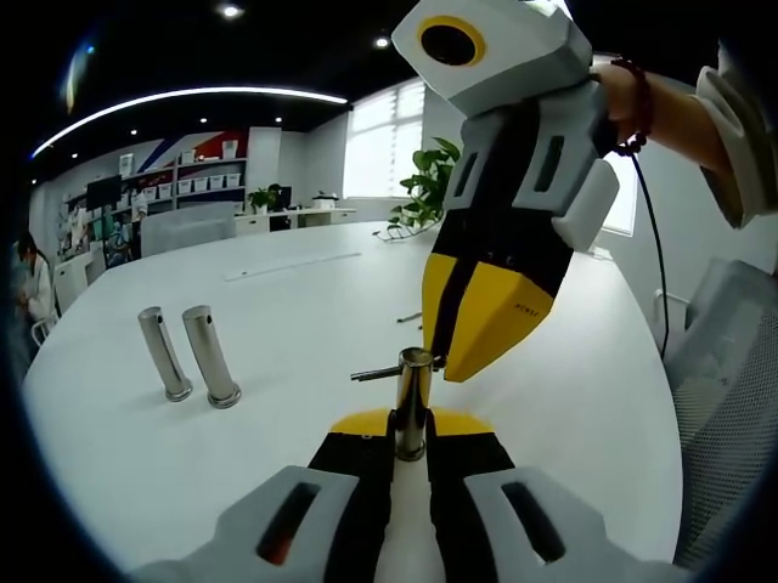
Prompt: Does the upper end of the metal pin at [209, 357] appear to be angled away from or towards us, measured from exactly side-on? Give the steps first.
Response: Ends: upper [194, 307]; lower [229, 406]
Axis, lower to upper (right, down, forward): x=0.02, y=-0.94, z=-0.34
Result: towards us

